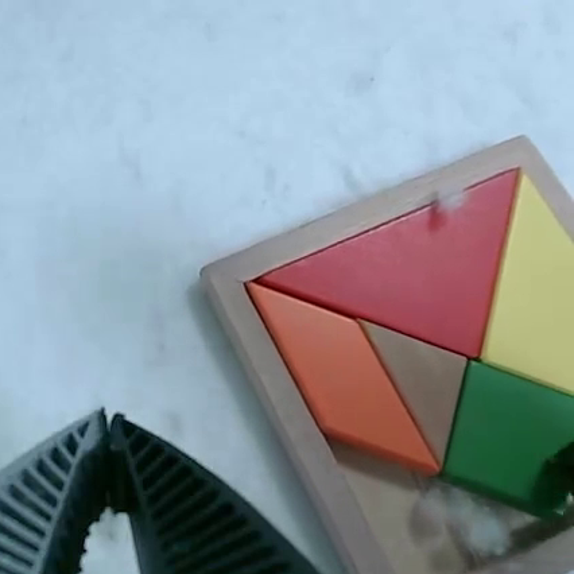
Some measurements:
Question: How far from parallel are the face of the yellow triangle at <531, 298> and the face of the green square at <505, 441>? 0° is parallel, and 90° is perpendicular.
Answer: 2 degrees.

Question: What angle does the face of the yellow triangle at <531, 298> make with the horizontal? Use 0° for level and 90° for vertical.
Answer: 0 degrees.

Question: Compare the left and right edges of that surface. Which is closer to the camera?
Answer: Left.

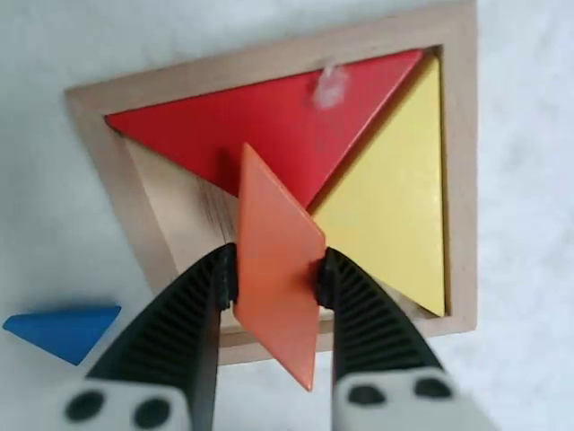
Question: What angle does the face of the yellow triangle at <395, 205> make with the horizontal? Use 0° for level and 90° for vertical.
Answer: 0 degrees.

